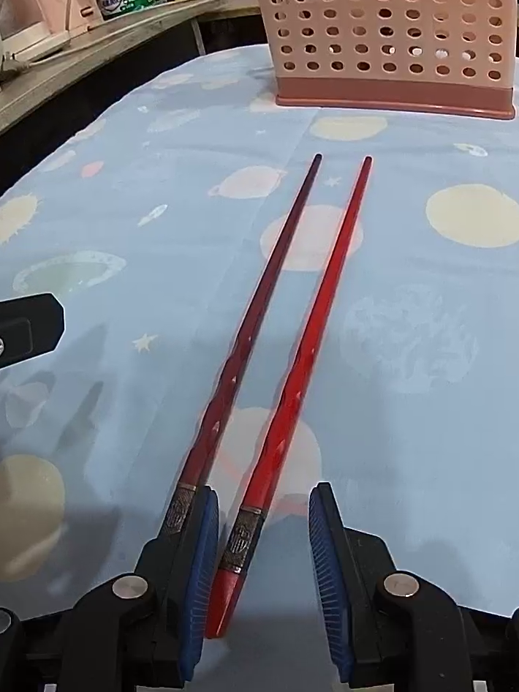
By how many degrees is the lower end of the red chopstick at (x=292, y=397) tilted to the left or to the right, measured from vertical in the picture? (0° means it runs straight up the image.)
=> To the left by 18 degrees
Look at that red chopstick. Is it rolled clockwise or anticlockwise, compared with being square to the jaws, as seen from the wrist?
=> Clockwise
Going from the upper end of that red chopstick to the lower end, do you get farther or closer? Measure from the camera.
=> Closer
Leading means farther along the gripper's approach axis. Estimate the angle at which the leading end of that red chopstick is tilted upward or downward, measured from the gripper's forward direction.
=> Upward by 45 degrees
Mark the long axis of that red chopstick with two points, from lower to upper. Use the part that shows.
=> (x=208, y=637) and (x=369, y=156)
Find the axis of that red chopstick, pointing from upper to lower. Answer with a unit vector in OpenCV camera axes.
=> x=-0.31, y=0.77, z=-0.56
